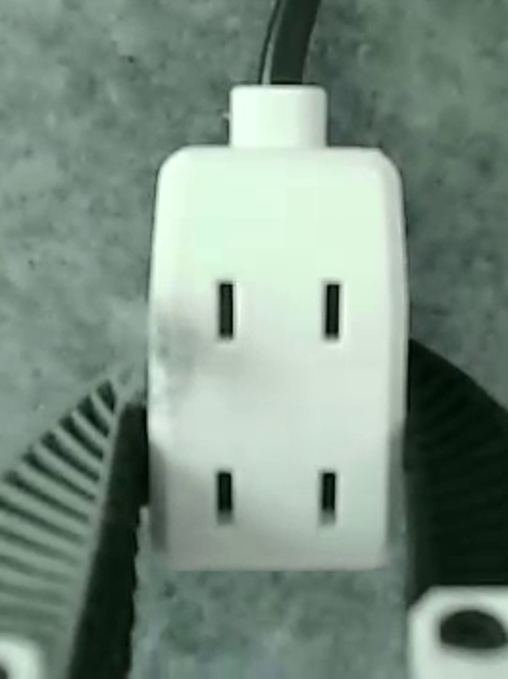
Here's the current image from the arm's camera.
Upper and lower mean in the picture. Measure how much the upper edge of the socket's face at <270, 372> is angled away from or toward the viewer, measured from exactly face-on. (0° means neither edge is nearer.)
toward by 13 degrees
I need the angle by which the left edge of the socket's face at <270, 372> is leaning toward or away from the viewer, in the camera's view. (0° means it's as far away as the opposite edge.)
away by 4 degrees
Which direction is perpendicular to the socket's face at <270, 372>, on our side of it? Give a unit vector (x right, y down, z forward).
[-0.09, 0.19, -0.98]
